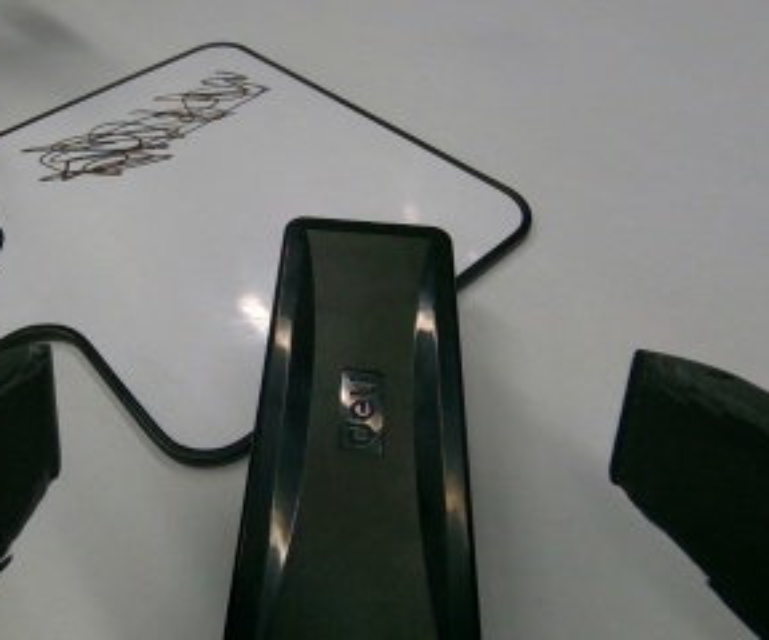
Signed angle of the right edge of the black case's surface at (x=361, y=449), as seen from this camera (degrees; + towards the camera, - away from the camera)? -5
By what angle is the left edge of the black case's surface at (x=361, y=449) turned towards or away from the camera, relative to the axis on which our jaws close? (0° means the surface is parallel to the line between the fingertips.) Away from the camera by 3 deg.
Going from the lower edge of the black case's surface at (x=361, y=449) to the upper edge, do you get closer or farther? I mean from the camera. Farther.
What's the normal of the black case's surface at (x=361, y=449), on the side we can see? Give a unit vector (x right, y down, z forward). x=0.10, y=-0.57, z=-0.81
